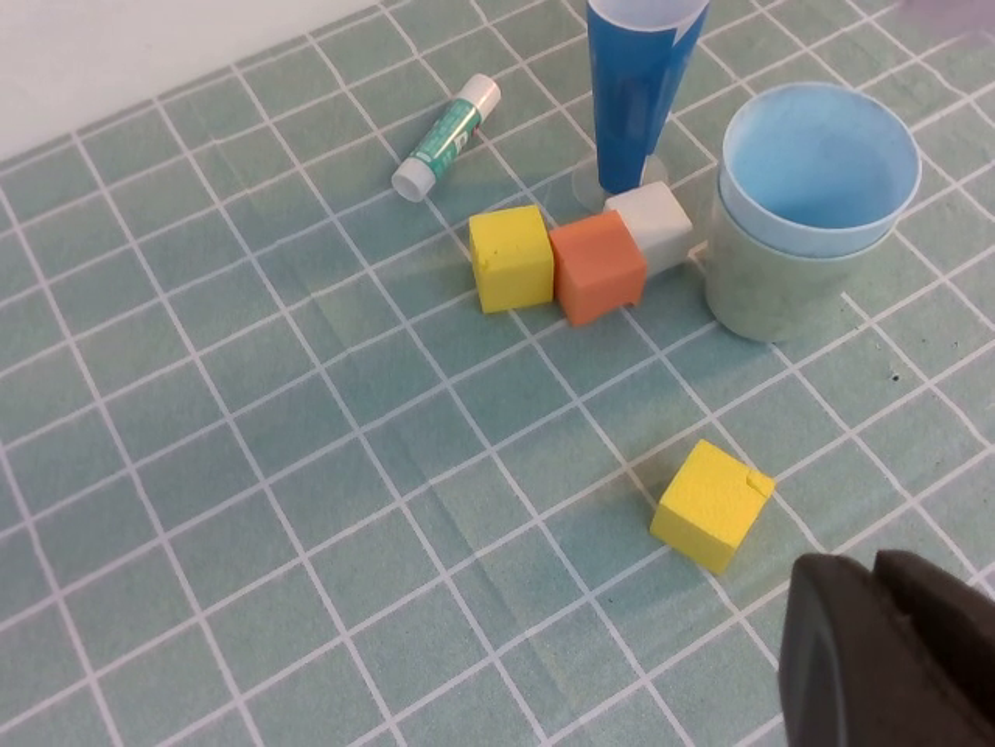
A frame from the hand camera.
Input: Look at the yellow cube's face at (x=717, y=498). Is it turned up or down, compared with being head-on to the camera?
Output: up
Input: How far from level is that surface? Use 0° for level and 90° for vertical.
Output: 1°
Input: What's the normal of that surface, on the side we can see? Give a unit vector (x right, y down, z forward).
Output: (-0.03, -0.49, -0.87)
